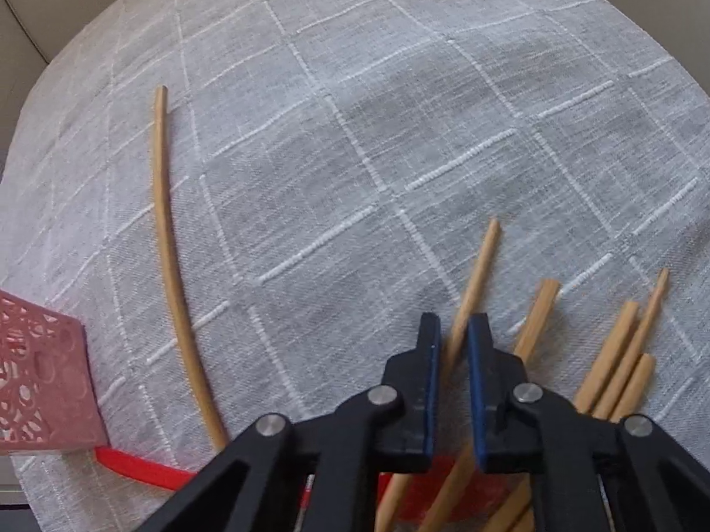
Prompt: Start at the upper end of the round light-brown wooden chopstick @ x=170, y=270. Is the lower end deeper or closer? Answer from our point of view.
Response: closer

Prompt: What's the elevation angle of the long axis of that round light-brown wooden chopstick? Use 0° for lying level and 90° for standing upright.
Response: 1°

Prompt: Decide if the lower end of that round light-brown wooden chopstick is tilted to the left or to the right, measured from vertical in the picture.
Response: to the right

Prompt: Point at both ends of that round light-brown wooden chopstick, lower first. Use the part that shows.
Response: x=224, y=448 and x=164, y=85

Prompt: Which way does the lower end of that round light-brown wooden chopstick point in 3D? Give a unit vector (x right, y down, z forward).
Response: [0.37, 0.87, -0.32]

